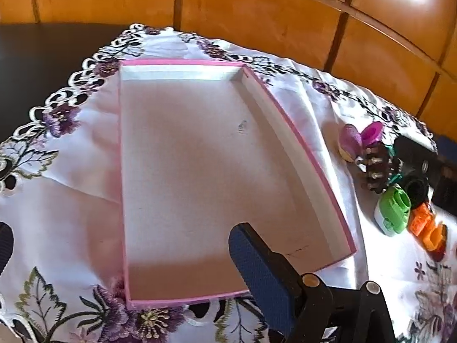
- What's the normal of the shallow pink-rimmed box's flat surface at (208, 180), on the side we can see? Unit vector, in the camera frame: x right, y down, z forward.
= [0.27, -0.63, -0.73]
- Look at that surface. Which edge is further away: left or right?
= right
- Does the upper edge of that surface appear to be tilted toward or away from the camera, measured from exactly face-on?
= away
